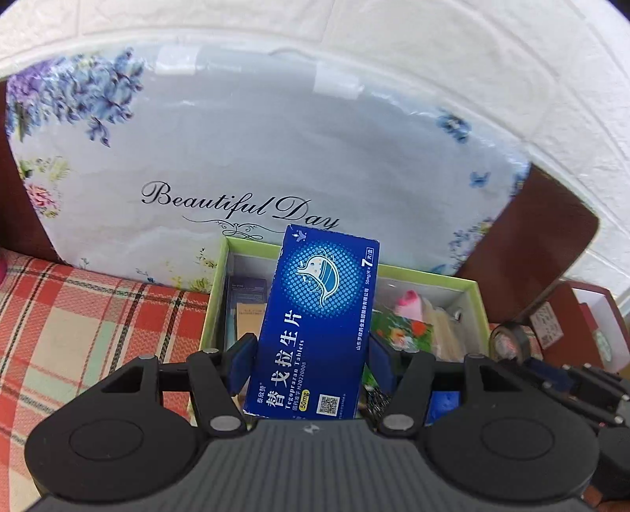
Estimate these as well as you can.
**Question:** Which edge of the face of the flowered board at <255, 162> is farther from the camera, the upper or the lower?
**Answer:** Lower

